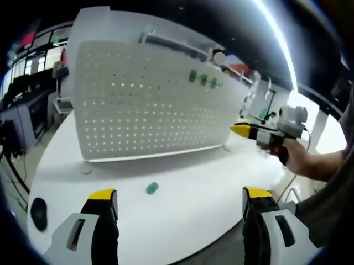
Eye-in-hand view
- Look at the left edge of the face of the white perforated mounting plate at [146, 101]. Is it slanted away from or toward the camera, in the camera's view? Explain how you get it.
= Normal (right, down, forward): [0.46, 0.50, -0.73]
Result: Toward the camera.
